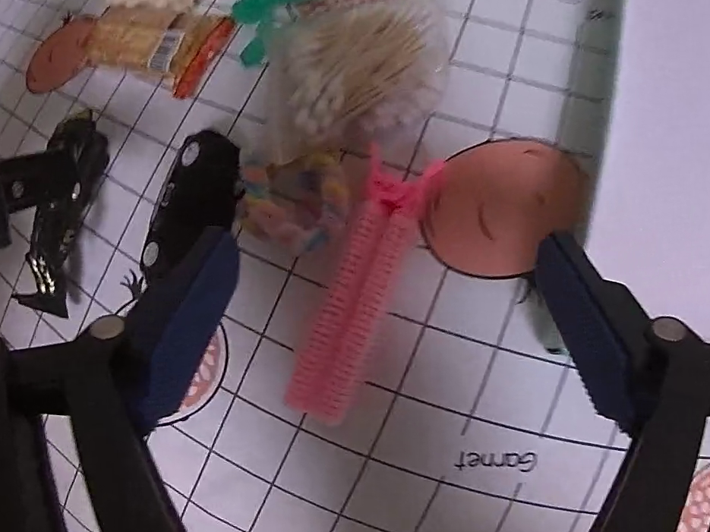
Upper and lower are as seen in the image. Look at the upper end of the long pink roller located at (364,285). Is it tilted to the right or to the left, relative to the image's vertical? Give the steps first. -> Ends: upper (415,151); lower (310,417)
Result: right
